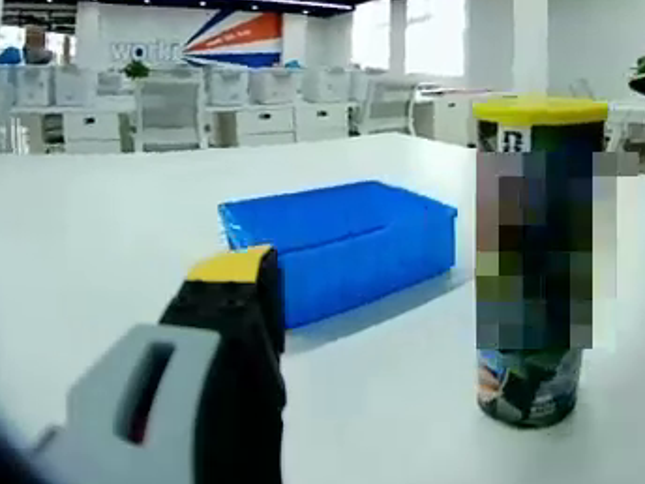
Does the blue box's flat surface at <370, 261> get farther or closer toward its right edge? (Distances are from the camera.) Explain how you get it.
Normal (right, down, forward): (0.44, 0.41, -0.80)
Result: farther
